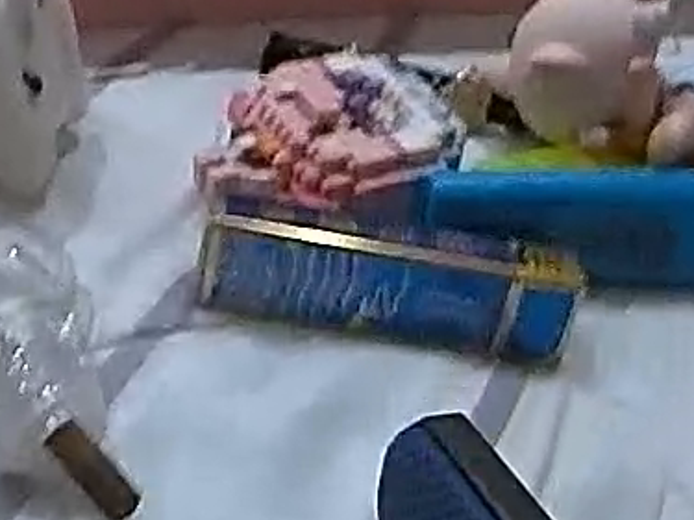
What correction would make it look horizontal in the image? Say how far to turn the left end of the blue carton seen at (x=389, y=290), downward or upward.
Turn it downward by 10°

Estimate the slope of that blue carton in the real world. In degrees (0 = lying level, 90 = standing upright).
2°

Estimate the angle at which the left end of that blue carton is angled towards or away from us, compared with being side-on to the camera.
Towards us by 7°

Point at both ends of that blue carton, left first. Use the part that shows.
(x=198, y=254) and (x=578, y=324)

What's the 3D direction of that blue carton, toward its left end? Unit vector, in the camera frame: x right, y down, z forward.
[-0.98, -0.19, -0.07]

